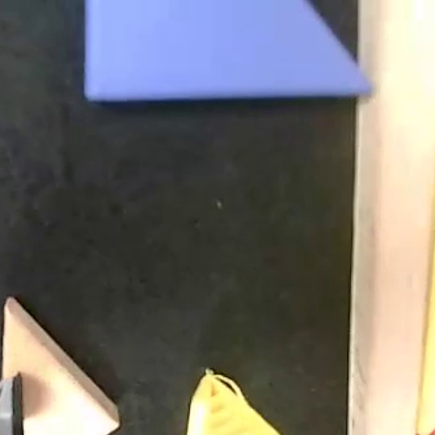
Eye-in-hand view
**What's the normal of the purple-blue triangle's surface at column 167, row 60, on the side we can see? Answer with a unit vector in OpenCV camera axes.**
[0.32, 0.20, -0.93]

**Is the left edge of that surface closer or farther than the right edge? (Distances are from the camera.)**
closer

